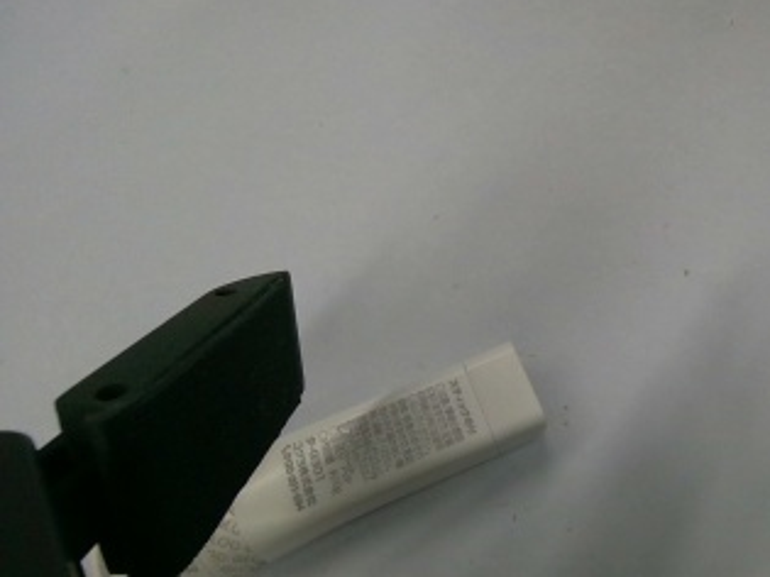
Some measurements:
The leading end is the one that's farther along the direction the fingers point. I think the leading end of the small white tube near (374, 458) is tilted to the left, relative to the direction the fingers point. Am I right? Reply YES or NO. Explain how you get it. Ends: right (529, 380); left (178, 556)
Axis, left to right (right, down, forward): x=0.91, y=-0.42, z=-0.06
Fingers: x=0.23, y=-0.31, z=0.92
Result: NO
